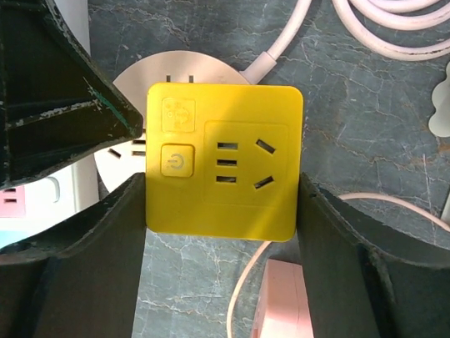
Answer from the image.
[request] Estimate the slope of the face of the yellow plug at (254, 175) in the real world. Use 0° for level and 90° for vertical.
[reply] 4 degrees
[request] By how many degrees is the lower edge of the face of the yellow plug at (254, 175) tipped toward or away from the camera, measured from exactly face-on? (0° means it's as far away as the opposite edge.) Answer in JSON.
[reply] {"direction": "away", "degrees": 10}
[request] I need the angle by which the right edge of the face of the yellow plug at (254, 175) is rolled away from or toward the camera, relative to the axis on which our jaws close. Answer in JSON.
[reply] {"direction": "toward", "degrees": 3}
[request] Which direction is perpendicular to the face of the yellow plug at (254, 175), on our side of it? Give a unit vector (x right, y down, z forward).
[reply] (-0.06, 0.15, -0.99)
